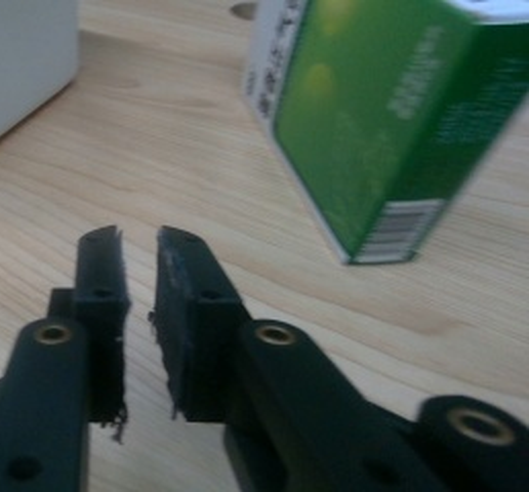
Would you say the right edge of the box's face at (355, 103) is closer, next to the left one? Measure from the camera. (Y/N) Y
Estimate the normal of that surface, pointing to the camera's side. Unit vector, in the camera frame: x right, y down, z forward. (-0.92, 0.08, -0.38)
